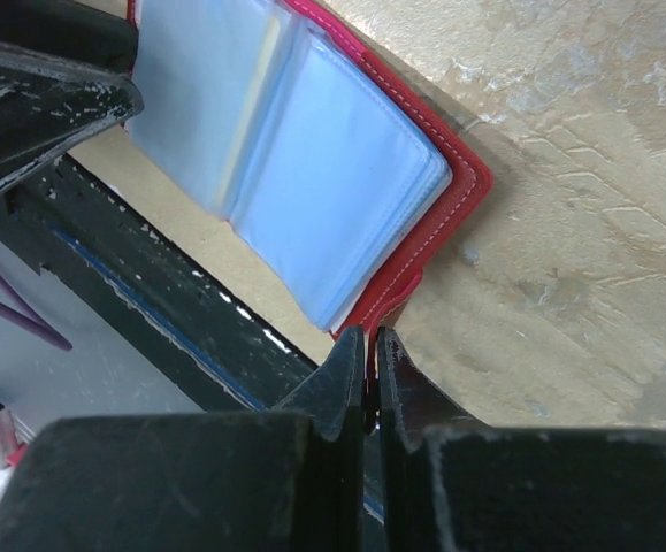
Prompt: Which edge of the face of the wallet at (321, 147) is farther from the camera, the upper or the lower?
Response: Lower

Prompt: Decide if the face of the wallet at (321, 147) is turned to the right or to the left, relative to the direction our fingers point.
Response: Left

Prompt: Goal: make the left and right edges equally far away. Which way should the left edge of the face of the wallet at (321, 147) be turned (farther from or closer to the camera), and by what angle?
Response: Turn it 38 degrees closer to the camera

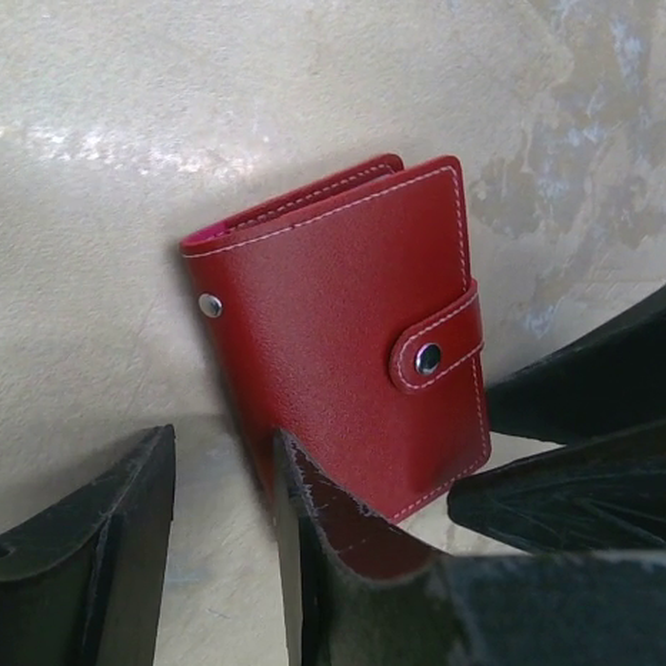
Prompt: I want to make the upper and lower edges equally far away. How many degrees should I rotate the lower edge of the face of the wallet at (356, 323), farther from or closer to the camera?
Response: Turn it 15 degrees closer to the camera

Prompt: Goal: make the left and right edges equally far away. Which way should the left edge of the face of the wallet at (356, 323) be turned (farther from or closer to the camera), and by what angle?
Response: Turn it 36 degrees farther from the camera

